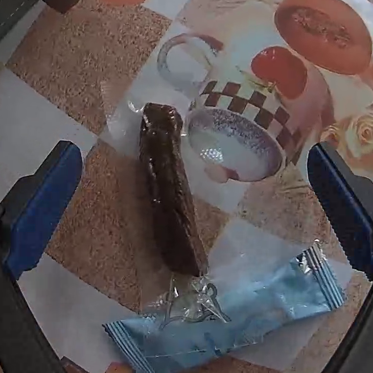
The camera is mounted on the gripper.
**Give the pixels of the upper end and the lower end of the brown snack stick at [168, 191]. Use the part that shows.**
[154, 102] and [185, 278]

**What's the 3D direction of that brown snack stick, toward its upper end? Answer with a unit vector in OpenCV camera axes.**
[-0.17, -0.98, -0.07]

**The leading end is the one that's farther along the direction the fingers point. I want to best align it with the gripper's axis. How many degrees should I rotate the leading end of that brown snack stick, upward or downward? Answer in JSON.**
{"turn": "down", "degrees": 56}

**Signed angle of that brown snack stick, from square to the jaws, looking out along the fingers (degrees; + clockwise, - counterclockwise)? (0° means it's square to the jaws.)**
-12

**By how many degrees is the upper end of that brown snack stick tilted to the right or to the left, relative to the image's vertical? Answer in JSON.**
{"direction": "left", "degrees": 10}

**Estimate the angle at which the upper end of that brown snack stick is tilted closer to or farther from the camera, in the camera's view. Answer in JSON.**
{"direction": "closer", "degrees": 5}

